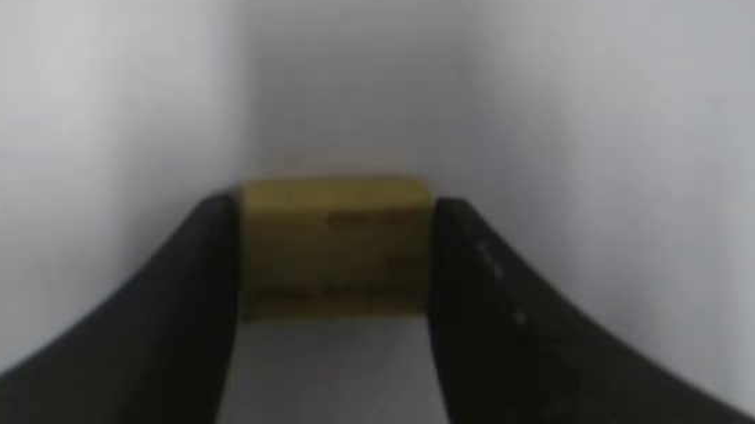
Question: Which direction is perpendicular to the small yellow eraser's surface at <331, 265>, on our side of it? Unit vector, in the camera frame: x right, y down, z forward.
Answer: (0.15, 0.26, -0.95)

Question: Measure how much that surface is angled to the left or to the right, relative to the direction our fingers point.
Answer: to the right by 4°

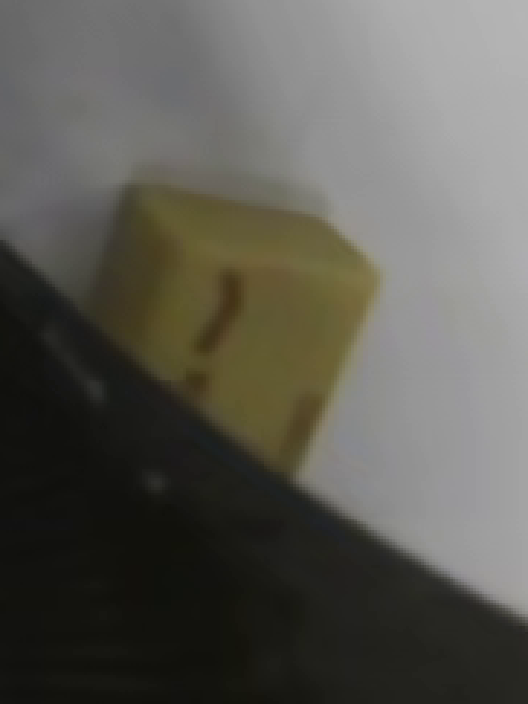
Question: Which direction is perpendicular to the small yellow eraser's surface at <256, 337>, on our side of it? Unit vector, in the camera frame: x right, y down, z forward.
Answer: (0.33, 0.52, -0.79)

